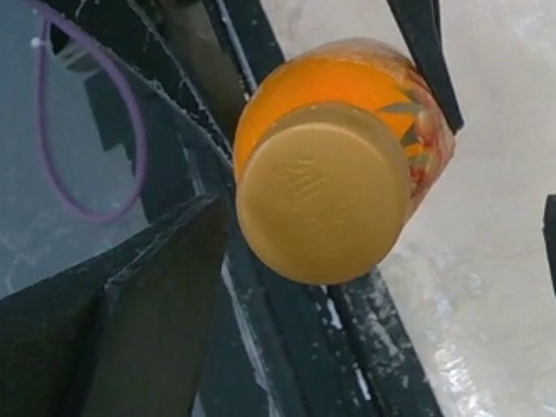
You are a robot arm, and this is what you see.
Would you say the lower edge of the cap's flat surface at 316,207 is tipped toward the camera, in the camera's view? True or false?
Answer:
False.
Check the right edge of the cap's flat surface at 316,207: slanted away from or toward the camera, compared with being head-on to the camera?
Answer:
Toward.
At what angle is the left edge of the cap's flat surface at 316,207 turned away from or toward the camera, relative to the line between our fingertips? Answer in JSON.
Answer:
{"direction": "away", "degrees": 4}
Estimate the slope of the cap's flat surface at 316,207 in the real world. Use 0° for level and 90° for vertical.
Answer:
28°.
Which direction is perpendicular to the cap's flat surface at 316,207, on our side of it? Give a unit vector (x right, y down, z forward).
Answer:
[-0.20, 0.32, -0.92]
